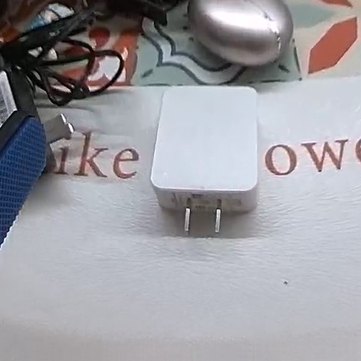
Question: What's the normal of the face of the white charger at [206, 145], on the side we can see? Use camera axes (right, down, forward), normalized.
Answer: x=-0.13, y=-0.45, z=-0.88

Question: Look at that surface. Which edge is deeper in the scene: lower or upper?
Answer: The upper edge.

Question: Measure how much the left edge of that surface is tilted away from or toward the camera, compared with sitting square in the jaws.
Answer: 3° away from the camera.

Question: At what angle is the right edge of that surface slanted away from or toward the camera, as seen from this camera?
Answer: 5° toward the camera.

